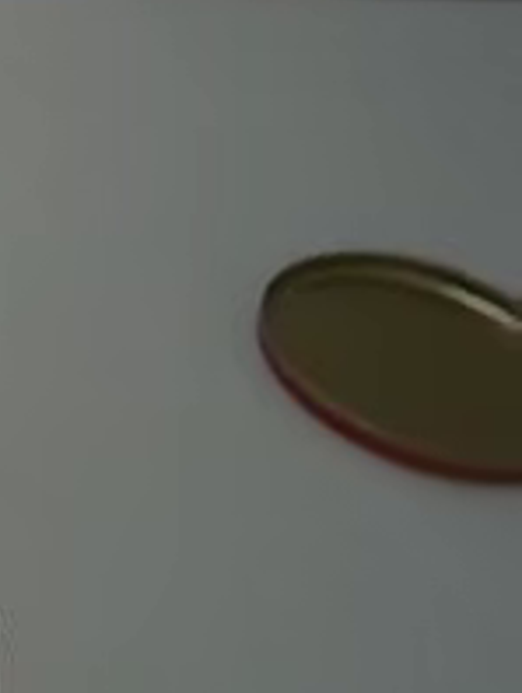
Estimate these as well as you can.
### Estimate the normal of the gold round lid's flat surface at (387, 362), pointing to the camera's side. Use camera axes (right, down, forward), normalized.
(0.35, -0.59, -0.73)

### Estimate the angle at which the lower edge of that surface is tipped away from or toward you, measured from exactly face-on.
39 degrees toward.

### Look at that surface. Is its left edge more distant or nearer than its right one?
Nearer.

